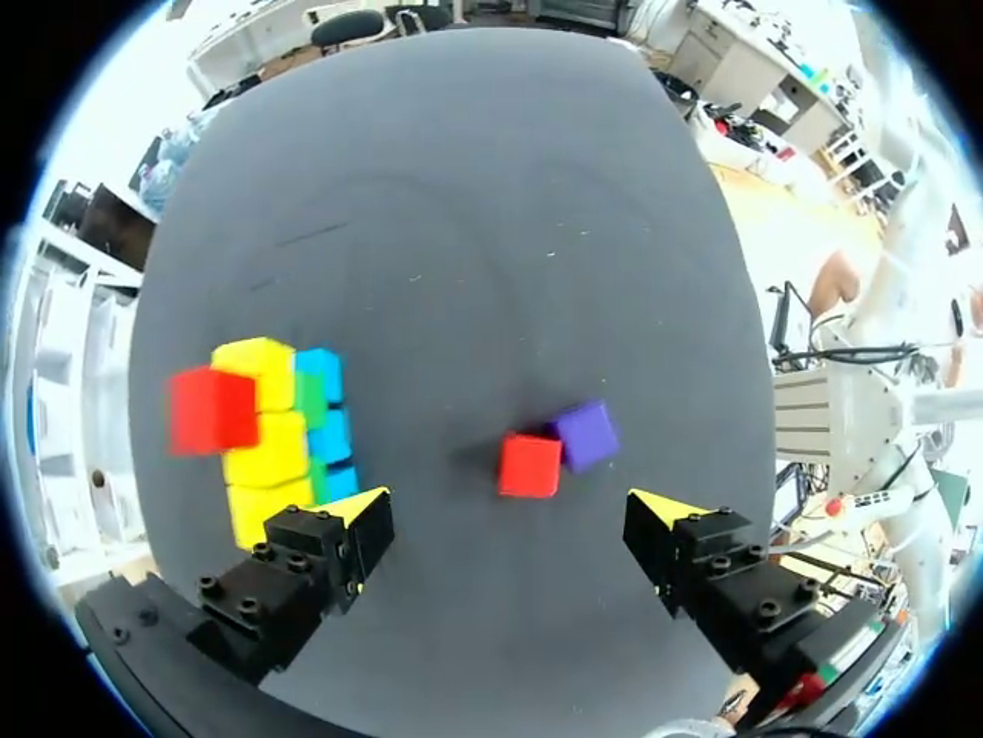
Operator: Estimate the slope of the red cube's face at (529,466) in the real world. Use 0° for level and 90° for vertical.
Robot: 1°.
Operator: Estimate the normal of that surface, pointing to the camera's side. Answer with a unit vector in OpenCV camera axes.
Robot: [0.02, -0.13, -0.99]
